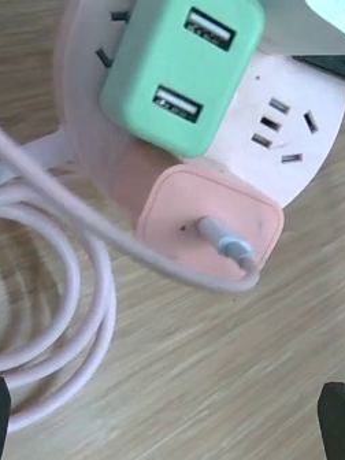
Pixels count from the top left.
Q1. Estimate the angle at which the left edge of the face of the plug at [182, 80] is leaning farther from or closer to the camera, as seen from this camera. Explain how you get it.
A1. Normal (right, down, forward): (0.25, 0.29, -0.92)
Result: 15° closer.

